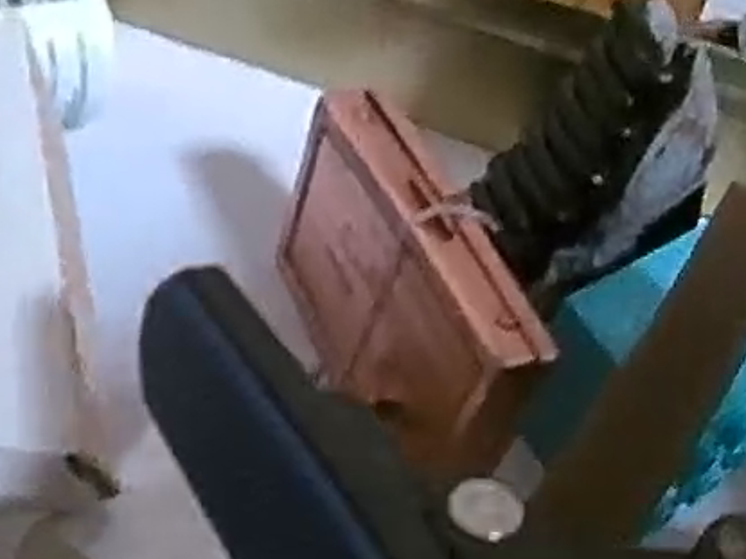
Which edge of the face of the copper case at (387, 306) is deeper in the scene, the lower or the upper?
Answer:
the lower edge
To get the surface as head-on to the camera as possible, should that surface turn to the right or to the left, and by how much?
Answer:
turn it to the right by 58 deg
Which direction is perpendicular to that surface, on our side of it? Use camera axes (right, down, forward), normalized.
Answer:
x=-0.85, y=0.08, z=-0.52
